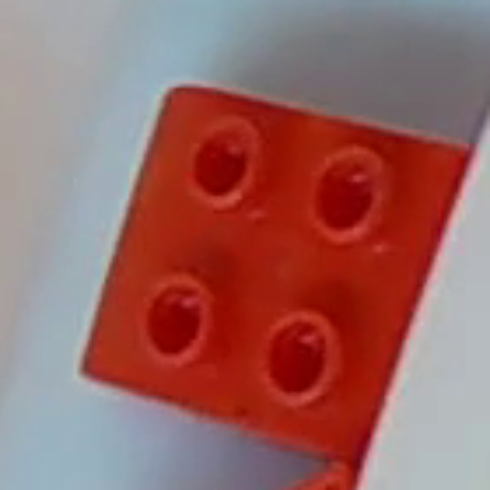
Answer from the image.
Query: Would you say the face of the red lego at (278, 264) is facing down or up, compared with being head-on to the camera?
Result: Up
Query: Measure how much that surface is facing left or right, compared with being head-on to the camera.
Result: 33° left
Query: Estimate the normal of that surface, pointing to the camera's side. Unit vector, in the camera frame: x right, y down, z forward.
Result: [-0.54, -0.22, -0.81]
